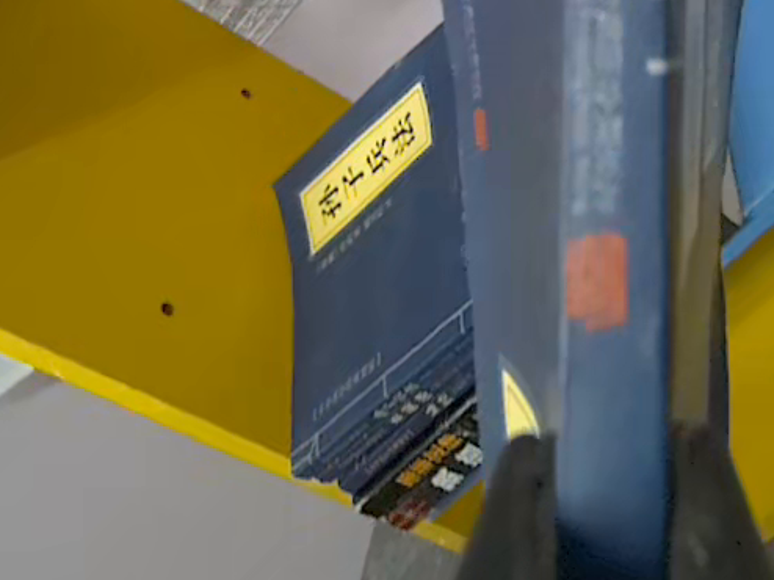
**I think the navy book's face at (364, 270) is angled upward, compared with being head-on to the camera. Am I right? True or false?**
true

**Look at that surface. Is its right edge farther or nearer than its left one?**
nearer

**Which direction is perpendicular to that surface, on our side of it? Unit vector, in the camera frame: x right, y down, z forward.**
[-0.80, -0.18, -0.57]

